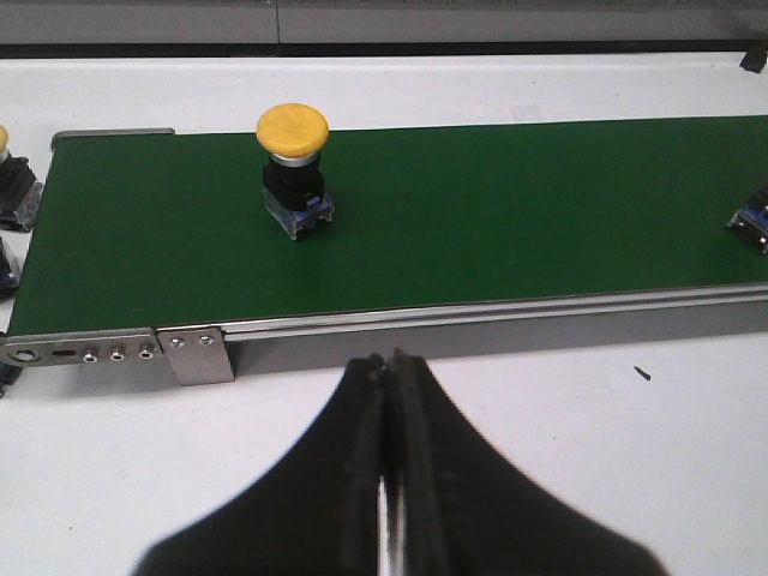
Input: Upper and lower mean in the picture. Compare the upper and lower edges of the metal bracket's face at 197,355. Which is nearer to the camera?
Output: Upper.
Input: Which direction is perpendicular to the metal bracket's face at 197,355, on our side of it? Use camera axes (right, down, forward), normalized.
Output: x=0.15, y=0.83, z=-0.53
